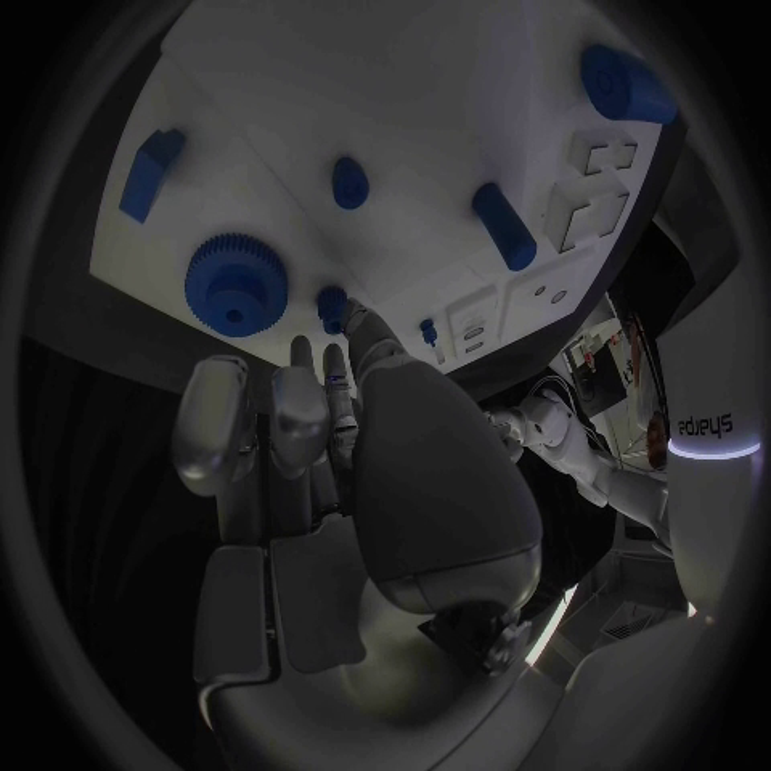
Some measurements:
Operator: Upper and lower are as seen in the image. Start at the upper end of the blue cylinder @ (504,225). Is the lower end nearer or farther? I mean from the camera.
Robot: nearer
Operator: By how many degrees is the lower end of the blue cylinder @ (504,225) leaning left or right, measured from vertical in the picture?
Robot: 33° right
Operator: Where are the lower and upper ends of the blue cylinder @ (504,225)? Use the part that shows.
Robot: (528,264) and (479,189)
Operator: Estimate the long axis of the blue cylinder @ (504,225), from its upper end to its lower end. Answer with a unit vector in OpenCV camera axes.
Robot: [0.30, 0.91, -0.27]
